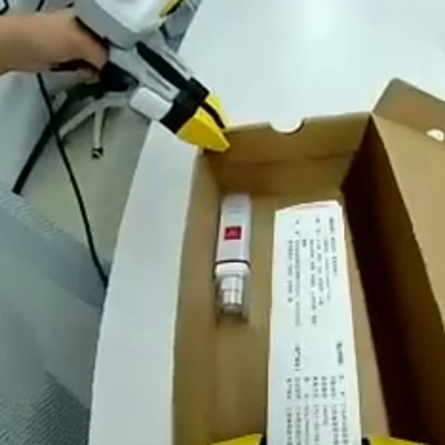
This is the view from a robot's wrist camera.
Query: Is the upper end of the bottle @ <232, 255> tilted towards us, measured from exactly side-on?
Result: no
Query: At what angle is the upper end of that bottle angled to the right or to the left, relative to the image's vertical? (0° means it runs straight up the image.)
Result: 3 deg to the right
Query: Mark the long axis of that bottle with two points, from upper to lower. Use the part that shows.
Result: <236, 194> and <230, 316>
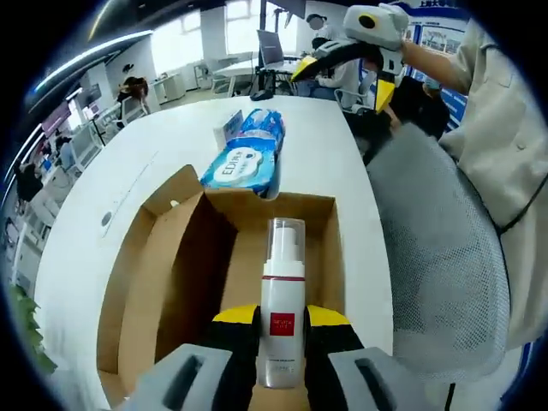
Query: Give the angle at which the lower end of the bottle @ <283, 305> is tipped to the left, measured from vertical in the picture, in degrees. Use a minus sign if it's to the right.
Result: 3
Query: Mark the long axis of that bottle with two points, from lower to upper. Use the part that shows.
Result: <279, 388> and <286, 219>
